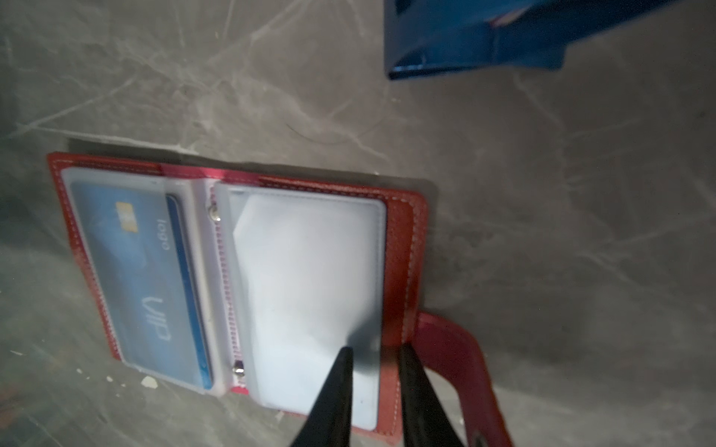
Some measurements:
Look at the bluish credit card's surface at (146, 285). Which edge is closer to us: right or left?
The right edge.
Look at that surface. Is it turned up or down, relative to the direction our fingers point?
Up.
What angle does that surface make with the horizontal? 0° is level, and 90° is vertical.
1°.
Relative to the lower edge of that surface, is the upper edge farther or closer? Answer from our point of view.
Closer.
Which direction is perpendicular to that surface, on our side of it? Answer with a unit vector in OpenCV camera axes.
[-0.27, 0.31, -0.91]
